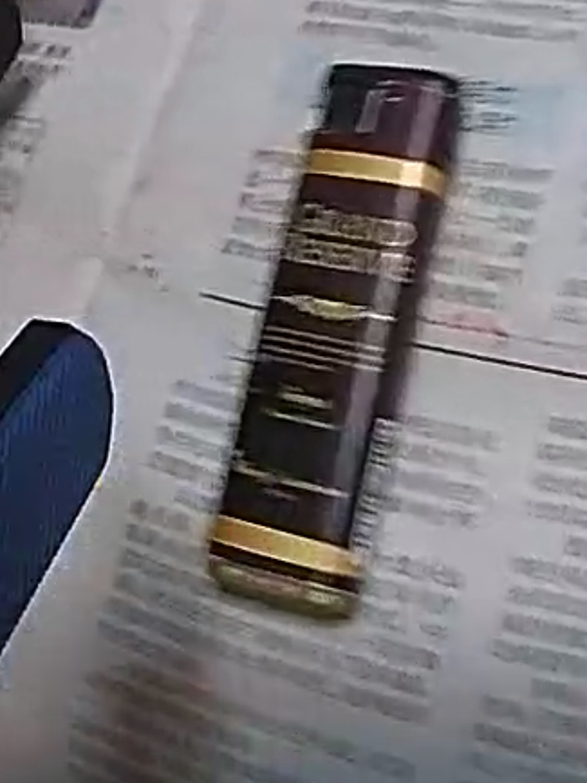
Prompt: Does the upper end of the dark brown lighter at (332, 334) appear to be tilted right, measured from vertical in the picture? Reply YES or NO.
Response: YES

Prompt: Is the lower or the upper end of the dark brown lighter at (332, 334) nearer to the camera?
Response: lower

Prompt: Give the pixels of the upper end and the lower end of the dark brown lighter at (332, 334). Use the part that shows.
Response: (399, 61) and (273, 607)

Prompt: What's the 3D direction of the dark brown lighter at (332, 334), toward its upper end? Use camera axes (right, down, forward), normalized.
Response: [0.24, -0.96, 0.14]

